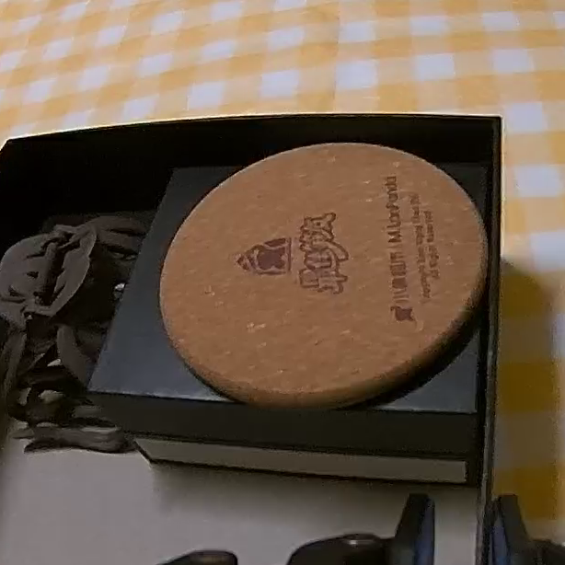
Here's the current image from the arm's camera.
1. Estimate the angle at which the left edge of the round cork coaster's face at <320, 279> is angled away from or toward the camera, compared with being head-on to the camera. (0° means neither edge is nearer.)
Away from the camera by 14°.
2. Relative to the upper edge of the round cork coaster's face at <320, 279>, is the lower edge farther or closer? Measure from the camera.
Closer.
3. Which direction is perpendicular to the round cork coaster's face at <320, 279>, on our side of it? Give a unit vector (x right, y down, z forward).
(-0.23, -0.61, -0.76)
